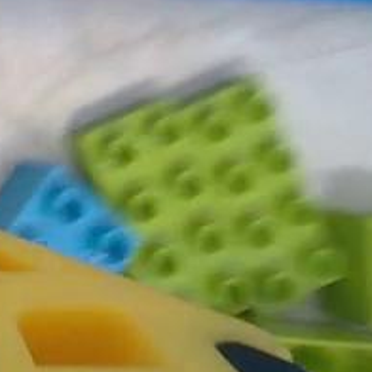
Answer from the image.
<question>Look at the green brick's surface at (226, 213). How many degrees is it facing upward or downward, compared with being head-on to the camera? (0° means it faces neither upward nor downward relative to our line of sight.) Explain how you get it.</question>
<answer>Normal (right, down, forward): (0.61, 0.03, -0.79)
Result: 4° down</answer>
